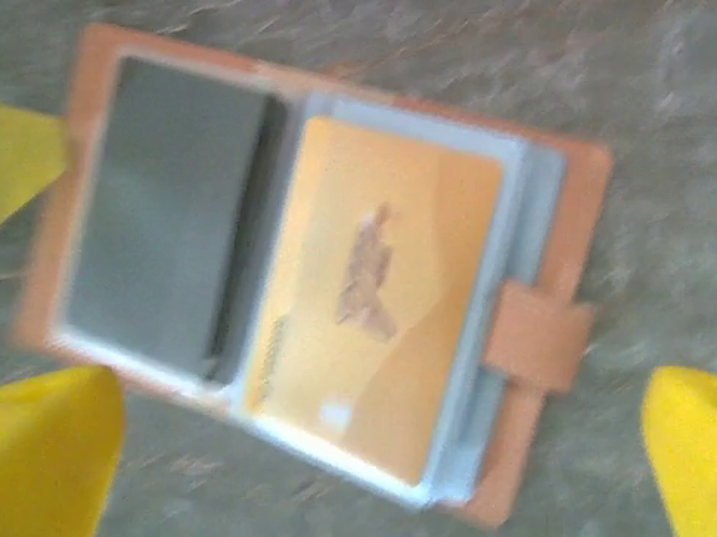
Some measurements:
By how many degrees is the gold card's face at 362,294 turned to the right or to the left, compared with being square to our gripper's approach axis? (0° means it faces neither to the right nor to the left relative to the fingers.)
20° left
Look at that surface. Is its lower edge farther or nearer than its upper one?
farther
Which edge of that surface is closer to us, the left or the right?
right
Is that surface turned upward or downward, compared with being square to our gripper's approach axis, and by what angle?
28° up
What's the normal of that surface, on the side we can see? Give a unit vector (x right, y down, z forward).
(-0.35, 0.12, -0.93)
